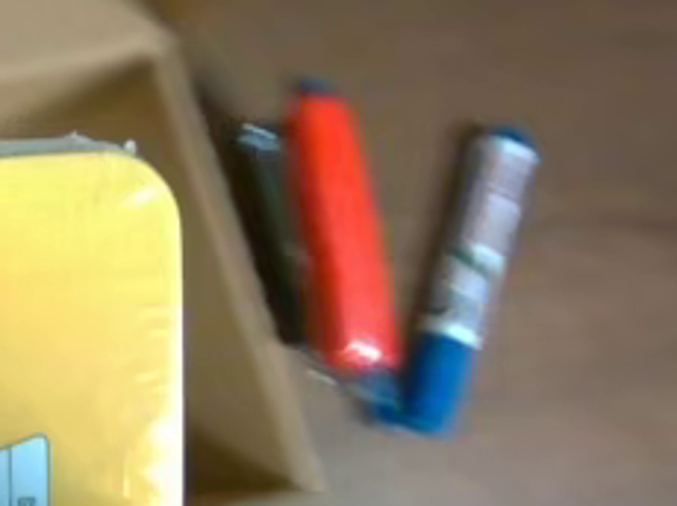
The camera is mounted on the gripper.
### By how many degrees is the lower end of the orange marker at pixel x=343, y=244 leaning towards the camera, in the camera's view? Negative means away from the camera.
-4

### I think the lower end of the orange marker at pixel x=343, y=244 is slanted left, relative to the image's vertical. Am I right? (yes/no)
No

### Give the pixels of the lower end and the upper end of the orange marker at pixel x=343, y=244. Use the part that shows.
x=370, y=414 and x=316, y=77

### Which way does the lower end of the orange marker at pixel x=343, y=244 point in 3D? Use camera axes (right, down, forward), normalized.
x=0.14, y=0.99, z=0.08

